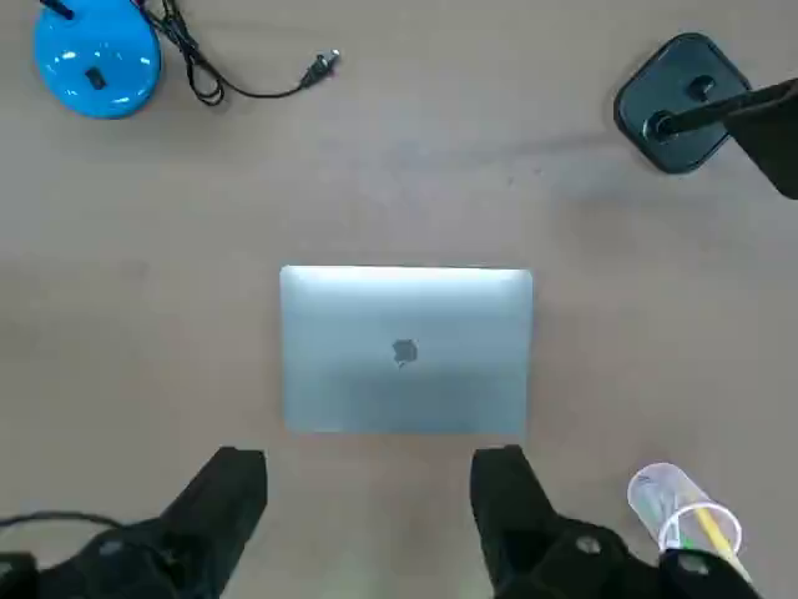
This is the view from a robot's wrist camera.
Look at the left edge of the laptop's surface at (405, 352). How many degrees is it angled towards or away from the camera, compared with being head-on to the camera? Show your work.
Normal (right, down, forward): (-0.04, 0.18, -0.98)
Result: 2° away from the camera
